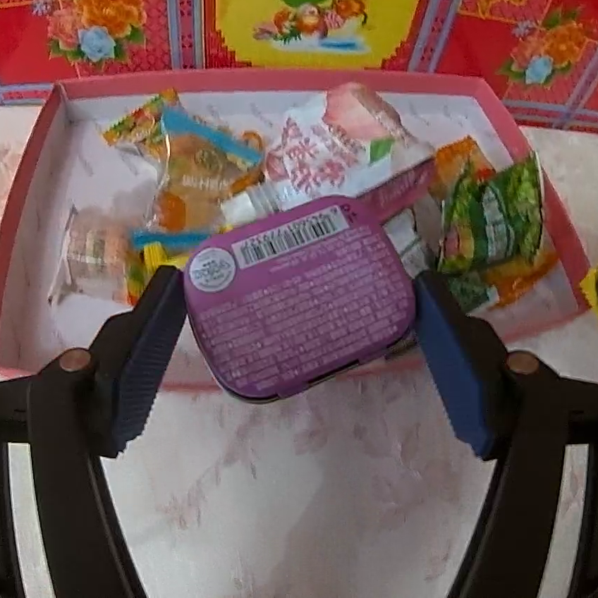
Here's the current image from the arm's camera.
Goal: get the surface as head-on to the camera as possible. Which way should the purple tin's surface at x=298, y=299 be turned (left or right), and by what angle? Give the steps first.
Normal (right, down, forward): (-0.02, -0.25, -0.97)
Result: turn it right by 1 deg
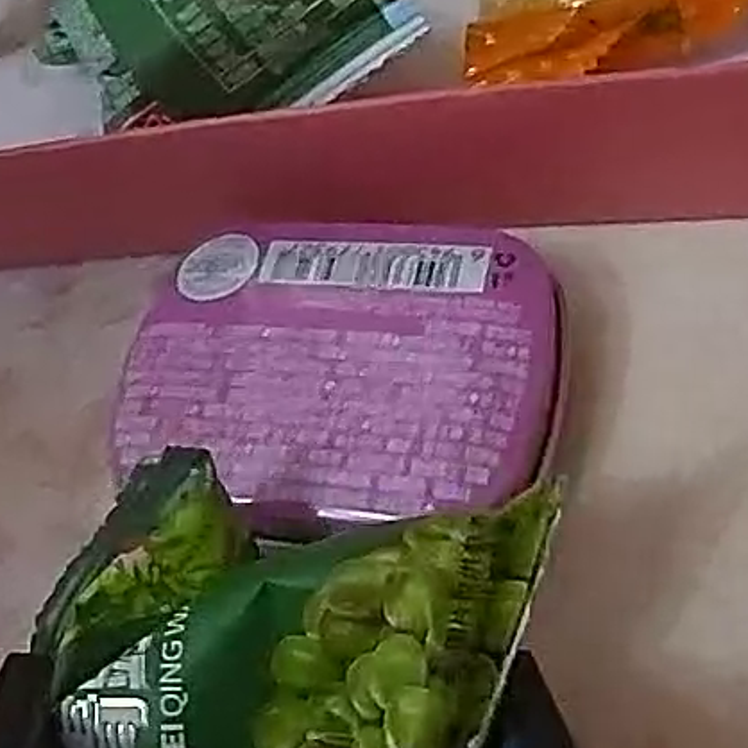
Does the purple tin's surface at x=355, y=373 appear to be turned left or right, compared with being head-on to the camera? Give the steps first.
Normal (right, down, forward): (-0.22, -0.51, -0.83)
Result: left
